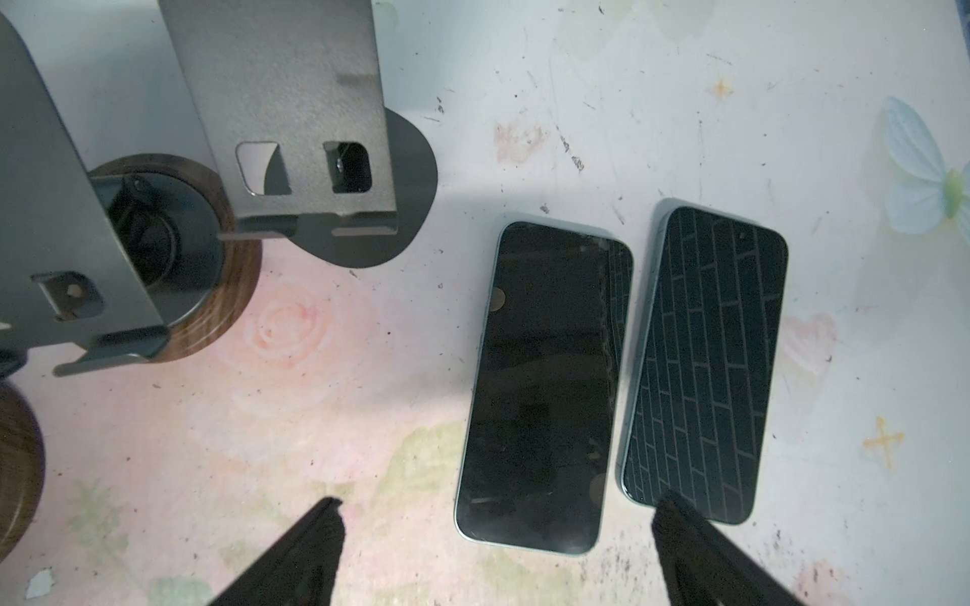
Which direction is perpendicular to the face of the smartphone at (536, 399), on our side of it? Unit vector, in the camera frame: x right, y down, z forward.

x=0.05, y=-0.12, z=-0.99

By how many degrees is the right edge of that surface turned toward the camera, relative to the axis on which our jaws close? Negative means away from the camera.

-4

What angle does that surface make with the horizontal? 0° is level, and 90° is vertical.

2°

